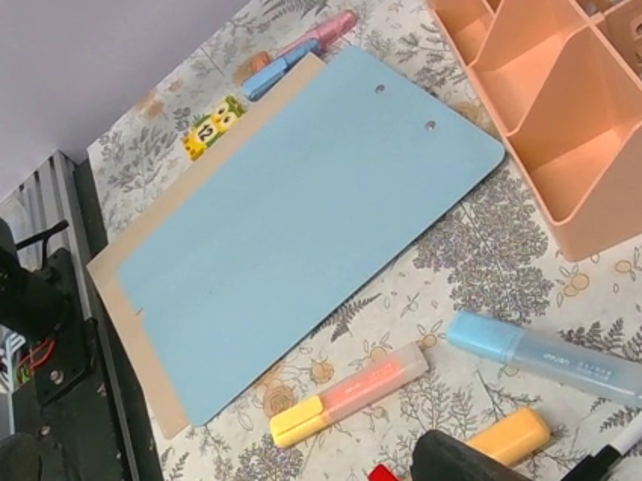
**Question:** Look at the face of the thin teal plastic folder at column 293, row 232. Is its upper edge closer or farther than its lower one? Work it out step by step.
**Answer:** Normal (right, down, forward): x=-0.46, y=-0.50, z=-0.73
Result: Farther

